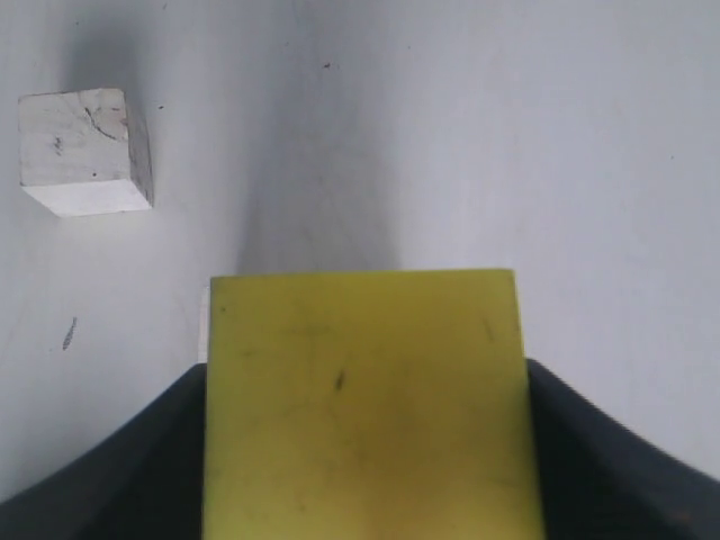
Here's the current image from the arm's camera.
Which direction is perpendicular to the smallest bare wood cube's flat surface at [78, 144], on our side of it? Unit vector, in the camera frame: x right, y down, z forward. x=0.12, y=-0.21, z=-0.97
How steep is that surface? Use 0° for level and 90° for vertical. 1 degree
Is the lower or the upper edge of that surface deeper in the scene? the upper edge
